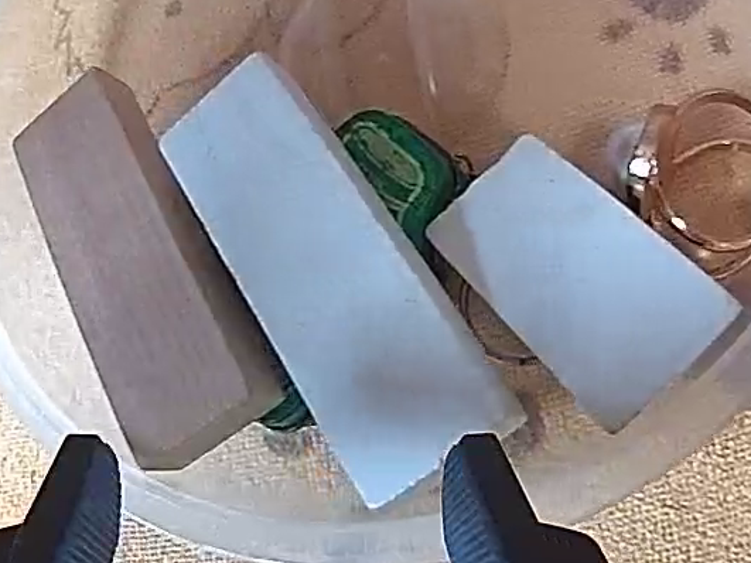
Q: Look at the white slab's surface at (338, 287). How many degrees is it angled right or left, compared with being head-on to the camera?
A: Left by 26°.
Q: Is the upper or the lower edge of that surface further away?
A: The upper edge.
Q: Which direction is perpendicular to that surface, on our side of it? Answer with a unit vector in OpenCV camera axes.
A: (-0.39, -0.18, -0.90)
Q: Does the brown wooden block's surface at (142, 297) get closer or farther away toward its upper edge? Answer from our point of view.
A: Farther away.
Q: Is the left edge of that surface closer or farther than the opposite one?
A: Farther.
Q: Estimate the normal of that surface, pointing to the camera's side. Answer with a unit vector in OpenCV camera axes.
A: (-0.36, -0.21, -0.91)
